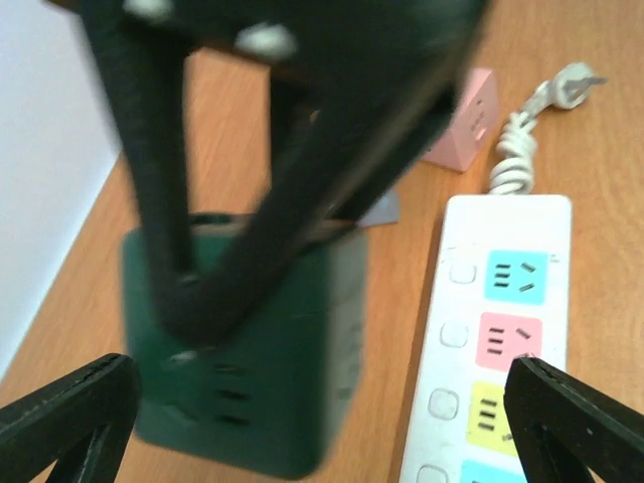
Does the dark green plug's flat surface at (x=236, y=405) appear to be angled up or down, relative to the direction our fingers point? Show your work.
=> Normal (right, down, forward): x=-0.30, y=0.24, z=-0.92
Fingers: x=0.01, y=-0.44, z=0.90
Result: Up
